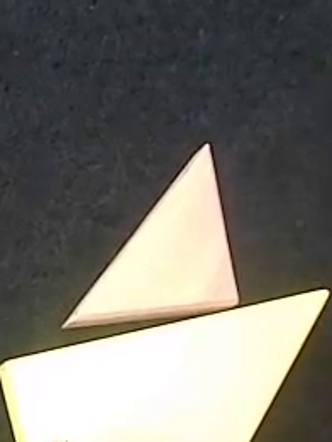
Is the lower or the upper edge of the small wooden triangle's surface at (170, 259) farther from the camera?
The upper edge
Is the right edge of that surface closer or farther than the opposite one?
Farther
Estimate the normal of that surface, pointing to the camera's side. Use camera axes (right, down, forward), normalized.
x=0.37, y=-0.32, z=-0.87
